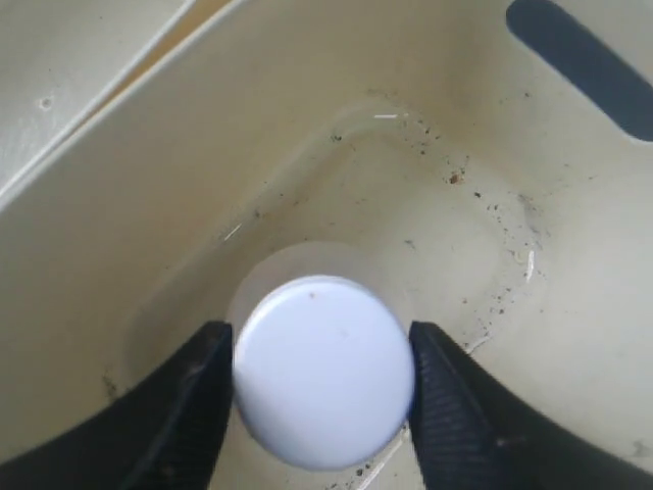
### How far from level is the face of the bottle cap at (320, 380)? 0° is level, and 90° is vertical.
14°

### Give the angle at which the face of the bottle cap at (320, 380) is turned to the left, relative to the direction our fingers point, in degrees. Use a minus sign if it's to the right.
1

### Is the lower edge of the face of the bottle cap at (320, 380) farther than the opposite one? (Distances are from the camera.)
Yes

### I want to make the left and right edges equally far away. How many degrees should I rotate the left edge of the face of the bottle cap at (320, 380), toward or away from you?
0°

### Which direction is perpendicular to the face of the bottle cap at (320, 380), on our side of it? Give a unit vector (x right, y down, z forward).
(0.00, 0.11, -0.99)

